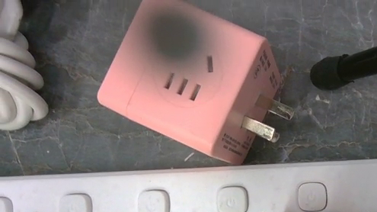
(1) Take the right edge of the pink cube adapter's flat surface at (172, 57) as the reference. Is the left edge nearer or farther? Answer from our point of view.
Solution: Farther.
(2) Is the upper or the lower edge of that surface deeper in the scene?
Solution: Upper.
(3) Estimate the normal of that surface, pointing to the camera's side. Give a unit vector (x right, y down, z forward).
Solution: x=-0.37, y=-0.25, z=-0.90
